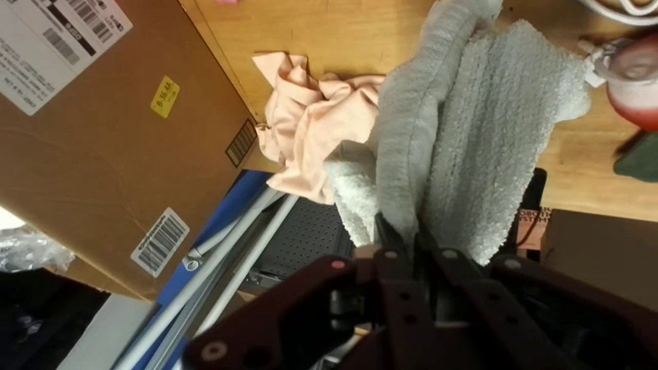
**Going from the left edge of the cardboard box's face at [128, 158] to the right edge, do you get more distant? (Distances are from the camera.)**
yes

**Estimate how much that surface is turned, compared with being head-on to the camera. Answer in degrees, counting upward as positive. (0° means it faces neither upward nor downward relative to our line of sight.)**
0

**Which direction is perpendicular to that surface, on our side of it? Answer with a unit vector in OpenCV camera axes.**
(0.88, 0.05, -0.47)

